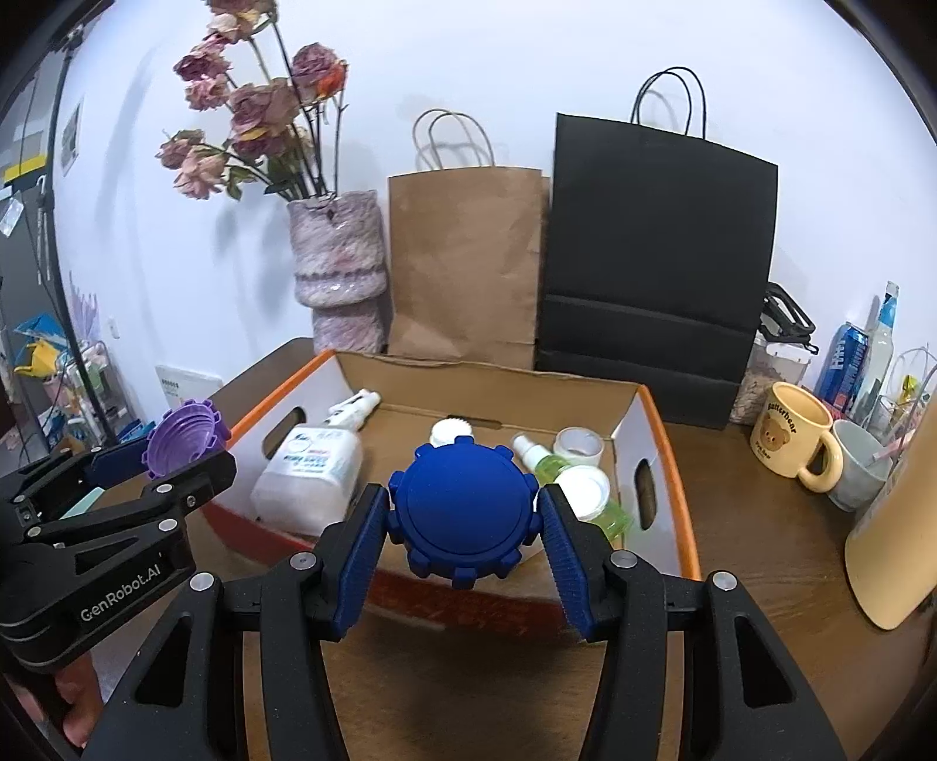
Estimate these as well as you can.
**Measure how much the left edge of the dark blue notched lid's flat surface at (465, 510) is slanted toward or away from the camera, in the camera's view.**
Toward the camera by 4°

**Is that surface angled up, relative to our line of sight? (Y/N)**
Y

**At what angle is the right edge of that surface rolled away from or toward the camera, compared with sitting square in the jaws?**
Away from the camera by 3°

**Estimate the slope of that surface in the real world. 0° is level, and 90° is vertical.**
21°

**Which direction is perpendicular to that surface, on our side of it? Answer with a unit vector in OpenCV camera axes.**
[0.07, -0.64, -0.76]

